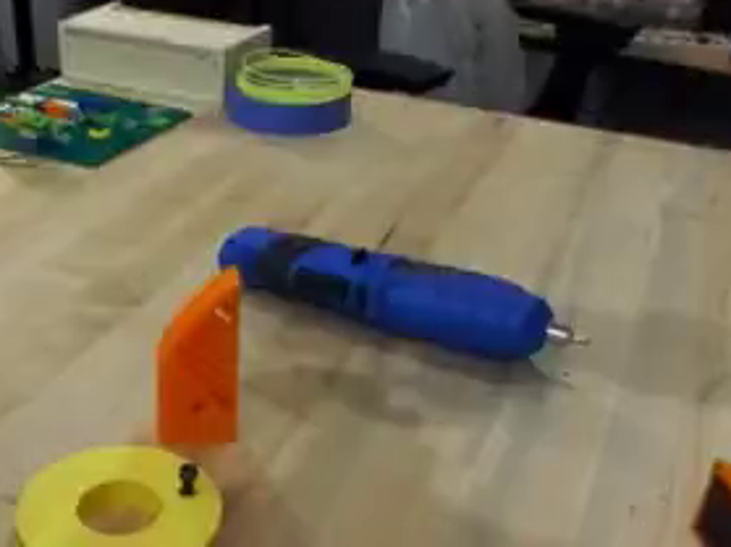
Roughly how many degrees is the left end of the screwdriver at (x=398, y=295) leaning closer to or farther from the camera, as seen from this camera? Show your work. Ends: left (x=221, y=247); right (x=582, y=344)
Axis, right to left (right, down, forward): (-0.91, -0.24, 0.35)
Result: farther by 19°
